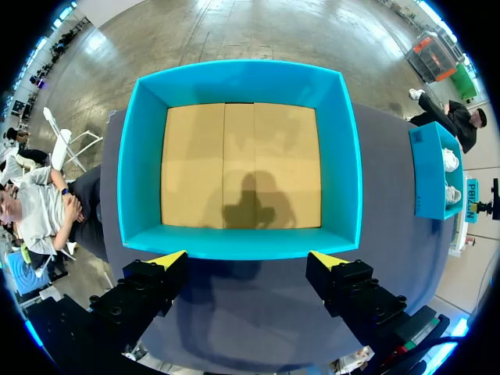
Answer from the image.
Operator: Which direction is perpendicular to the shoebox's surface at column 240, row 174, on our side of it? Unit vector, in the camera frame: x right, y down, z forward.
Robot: [0.01, -0.02, -1.00]
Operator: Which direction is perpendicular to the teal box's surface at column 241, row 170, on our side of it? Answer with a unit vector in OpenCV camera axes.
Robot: [0.02, -0.02, -1.00]
